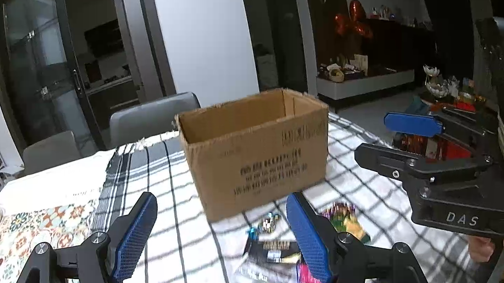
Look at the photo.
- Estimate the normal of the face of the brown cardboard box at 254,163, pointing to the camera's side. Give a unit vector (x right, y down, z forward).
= [0.38, 0.42, -0.83]
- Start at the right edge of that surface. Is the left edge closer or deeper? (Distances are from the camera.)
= Closer.
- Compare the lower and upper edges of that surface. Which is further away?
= The lower edge.
